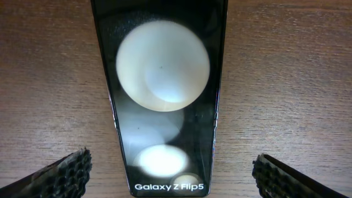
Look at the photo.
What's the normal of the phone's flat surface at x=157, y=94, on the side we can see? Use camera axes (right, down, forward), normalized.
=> [0.00, 0.43, -0.91]
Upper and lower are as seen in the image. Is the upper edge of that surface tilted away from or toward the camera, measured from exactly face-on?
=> toward the camera
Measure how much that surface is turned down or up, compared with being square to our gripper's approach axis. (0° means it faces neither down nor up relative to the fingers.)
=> up by 1°
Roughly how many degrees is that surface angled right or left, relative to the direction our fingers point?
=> 0°
